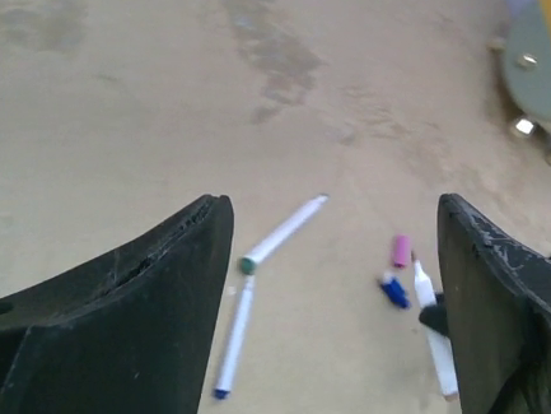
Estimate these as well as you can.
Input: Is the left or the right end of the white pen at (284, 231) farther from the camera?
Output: The right end.
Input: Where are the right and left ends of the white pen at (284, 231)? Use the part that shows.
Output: (326, 194) and (240, 270)
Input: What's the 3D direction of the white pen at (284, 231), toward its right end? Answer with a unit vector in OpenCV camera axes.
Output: x=0.60, y=-0.48, z=0.64
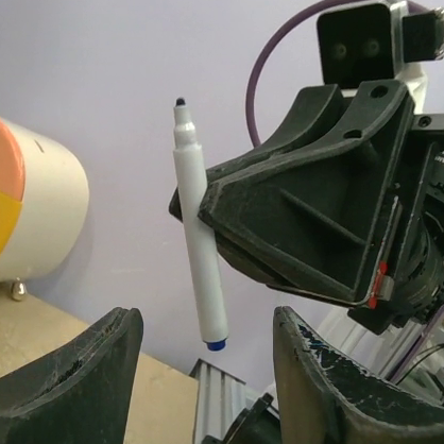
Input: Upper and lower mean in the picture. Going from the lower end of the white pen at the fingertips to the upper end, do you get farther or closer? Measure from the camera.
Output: Closer.
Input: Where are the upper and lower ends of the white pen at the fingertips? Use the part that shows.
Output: (179, 98) and (216, 350)
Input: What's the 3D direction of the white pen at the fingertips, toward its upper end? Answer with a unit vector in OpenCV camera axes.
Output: x=-0.12, y=-0.94, z=-0.31
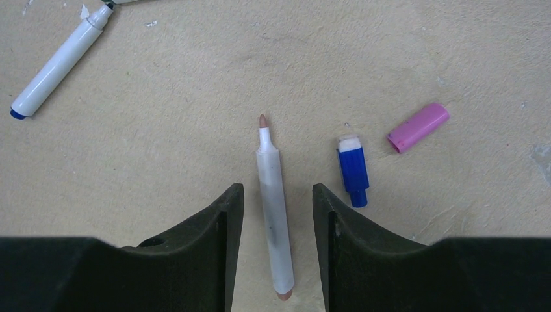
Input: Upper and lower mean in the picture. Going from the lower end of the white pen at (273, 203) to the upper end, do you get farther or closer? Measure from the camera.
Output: Closer.
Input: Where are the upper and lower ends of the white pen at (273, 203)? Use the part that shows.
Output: (262, 114) and (286, 300)
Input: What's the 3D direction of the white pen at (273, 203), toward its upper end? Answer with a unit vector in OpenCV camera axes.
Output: x=-0.12, y=-0.97, z=-0.20
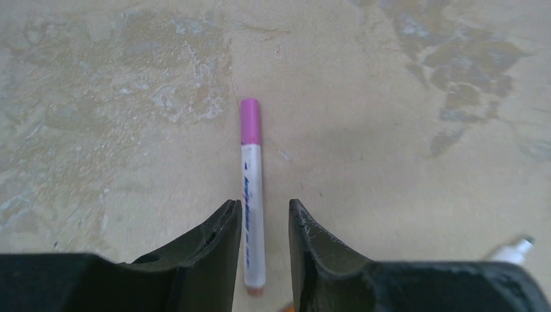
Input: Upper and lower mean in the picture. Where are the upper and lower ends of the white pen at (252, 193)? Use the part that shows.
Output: (249, 98) and (255, 295)
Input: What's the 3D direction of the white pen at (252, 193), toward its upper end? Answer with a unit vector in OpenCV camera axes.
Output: x=-0.04, y=-0.99, z=0.12
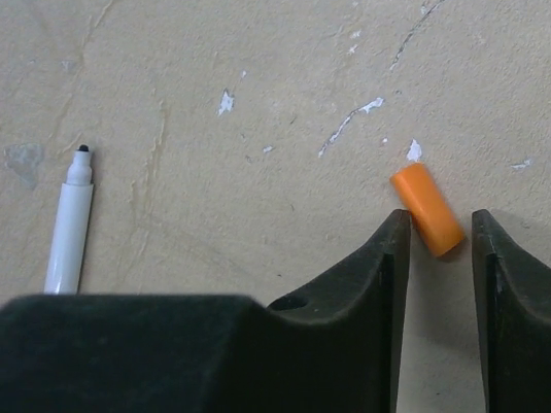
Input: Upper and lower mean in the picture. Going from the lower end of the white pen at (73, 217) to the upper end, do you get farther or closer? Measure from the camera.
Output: Closer.
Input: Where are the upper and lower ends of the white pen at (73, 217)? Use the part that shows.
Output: (84, 145) and (61, 293)
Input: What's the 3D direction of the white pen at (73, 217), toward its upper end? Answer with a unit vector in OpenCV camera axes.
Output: x=0.16, y=-0.96, z=-0.22
